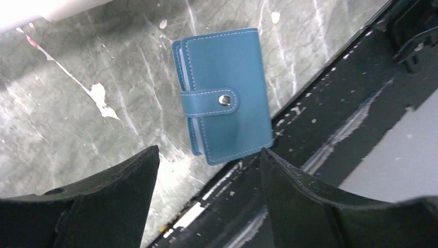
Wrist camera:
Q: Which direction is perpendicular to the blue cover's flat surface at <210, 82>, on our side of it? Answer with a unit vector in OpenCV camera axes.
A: [0.35, 0.12, -0.93]
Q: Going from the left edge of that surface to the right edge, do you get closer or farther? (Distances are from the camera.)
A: Farther
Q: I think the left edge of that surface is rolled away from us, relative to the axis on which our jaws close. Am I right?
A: Nope
